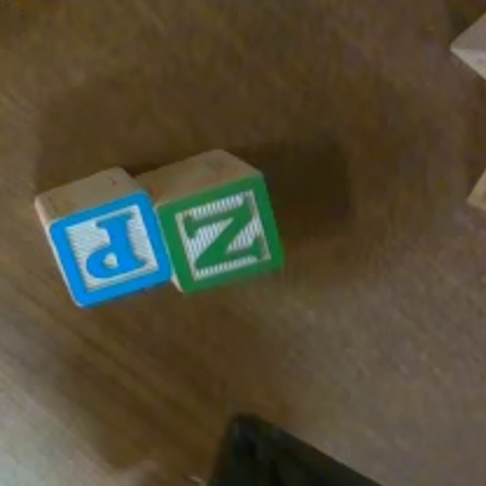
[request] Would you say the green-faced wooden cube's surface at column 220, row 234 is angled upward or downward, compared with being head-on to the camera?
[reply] Down
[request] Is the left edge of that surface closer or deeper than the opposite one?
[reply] Closer
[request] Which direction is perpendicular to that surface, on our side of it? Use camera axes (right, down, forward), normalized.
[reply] x=0.31, y=0.33, z=-0.89
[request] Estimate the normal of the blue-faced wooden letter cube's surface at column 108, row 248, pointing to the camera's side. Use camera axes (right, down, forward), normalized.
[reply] x=0.32, y=0.33, z=-0.89
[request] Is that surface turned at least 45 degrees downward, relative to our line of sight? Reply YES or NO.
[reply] NO
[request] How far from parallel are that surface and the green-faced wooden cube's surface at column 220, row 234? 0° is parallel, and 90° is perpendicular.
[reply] 1 degree
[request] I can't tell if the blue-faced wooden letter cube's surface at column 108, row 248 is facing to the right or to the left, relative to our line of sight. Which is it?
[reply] Right
